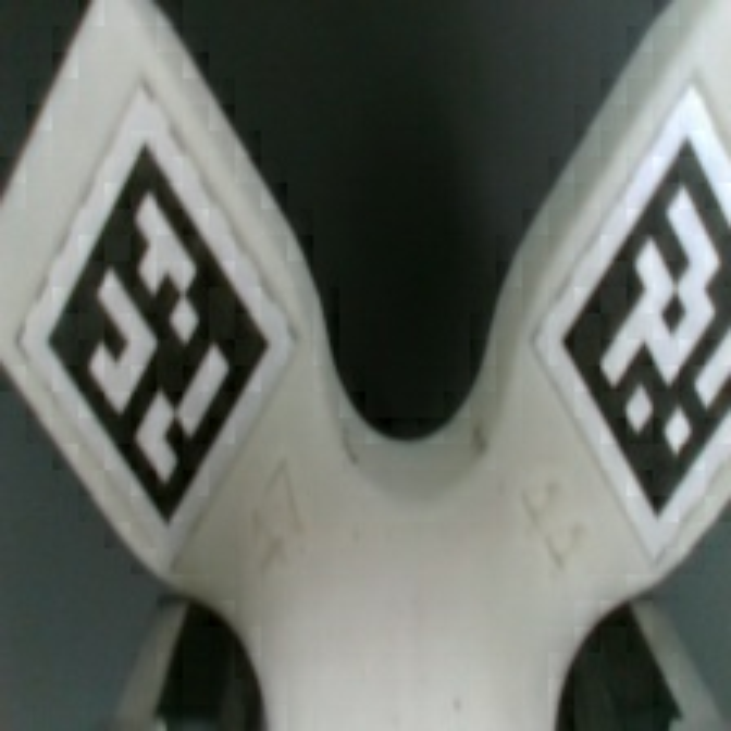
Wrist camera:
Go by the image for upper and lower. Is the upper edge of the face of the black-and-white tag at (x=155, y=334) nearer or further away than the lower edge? Nearer
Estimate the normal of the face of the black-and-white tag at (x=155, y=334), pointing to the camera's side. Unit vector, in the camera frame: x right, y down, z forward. [0.03, 0.34, -0.94]
